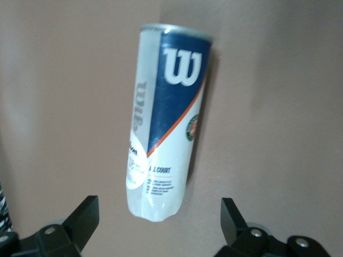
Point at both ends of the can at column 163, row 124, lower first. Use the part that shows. column 148, row 220 and column 178, row 26
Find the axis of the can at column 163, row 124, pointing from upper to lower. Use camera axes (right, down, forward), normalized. x=-0.16, y=0.95, z=0.28
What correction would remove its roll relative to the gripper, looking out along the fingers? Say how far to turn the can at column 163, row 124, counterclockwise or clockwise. turn it 10° counterclockwise
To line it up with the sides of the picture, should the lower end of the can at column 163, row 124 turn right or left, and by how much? turn it 9° right
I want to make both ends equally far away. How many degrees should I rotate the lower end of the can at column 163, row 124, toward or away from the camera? turn it 19° toward the camera
